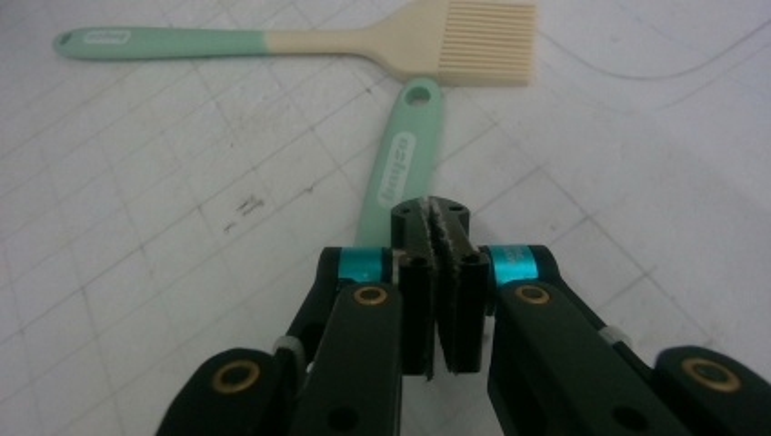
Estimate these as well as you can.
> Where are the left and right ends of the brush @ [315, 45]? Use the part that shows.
[53, 40] and [533, 49]
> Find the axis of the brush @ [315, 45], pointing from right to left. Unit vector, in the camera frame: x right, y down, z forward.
(-0.96, -0.14, 0.26)
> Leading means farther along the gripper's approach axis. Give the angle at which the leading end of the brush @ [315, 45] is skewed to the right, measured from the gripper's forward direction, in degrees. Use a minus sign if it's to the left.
-73
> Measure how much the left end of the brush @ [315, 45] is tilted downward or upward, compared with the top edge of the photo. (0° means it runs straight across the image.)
up by 1 degree
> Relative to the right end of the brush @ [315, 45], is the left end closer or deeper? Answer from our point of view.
deeper
